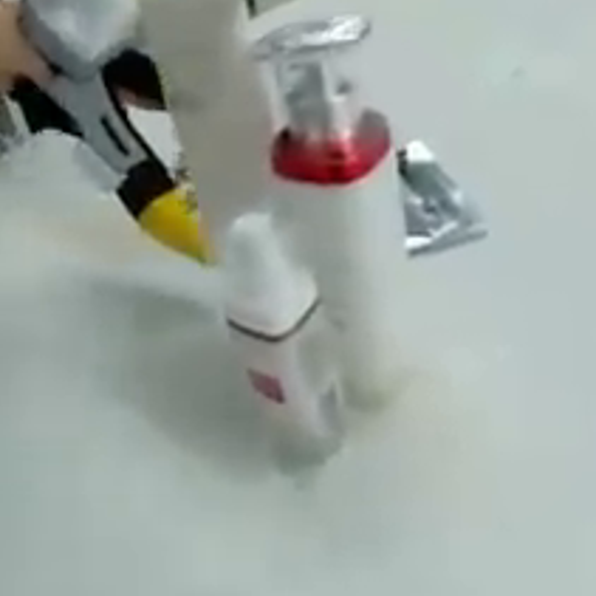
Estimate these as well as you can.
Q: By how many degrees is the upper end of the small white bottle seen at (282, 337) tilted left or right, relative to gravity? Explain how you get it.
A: Ends: upper (242, 214); lower (325, 458)
Axis, lower to upper (right, down, forward): x=-0.24, y=-0.80, z=-0.55
Up: x=-0.20, y=-0.73, z=-0.65
Result: left by 1°
